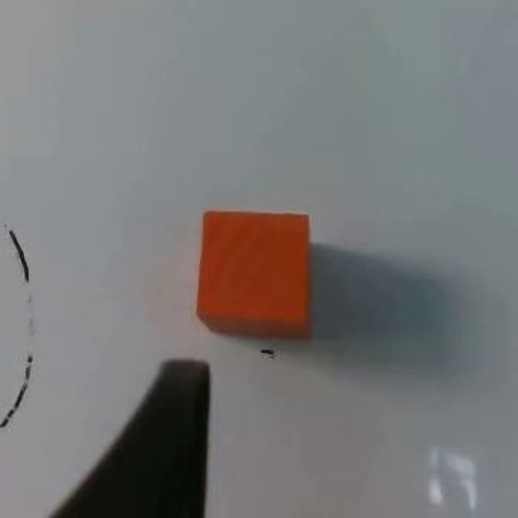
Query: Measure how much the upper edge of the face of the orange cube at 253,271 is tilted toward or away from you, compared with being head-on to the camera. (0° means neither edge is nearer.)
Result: 14° away
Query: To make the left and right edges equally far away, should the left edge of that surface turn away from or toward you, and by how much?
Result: turn it 8° toward me
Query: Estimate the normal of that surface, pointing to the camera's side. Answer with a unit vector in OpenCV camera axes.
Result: (-0.13, -0.25, -0.96)
